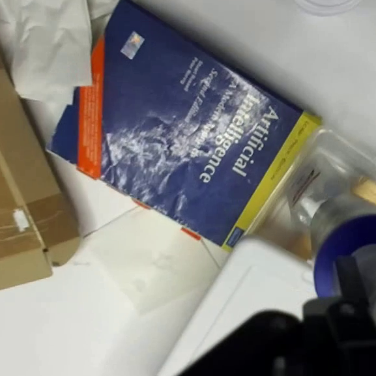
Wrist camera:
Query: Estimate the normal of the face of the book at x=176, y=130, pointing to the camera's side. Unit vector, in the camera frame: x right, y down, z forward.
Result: [-0.20, 0.19, -0.96]
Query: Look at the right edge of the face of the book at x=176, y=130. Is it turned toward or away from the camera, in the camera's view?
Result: Toward.
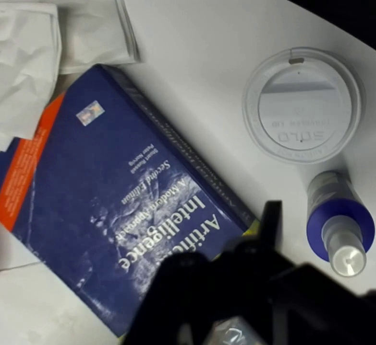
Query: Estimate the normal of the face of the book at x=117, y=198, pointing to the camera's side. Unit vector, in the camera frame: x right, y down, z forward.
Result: [-0.36, 0.14, -0.92]
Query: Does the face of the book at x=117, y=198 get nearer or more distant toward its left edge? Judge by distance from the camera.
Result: More distant.
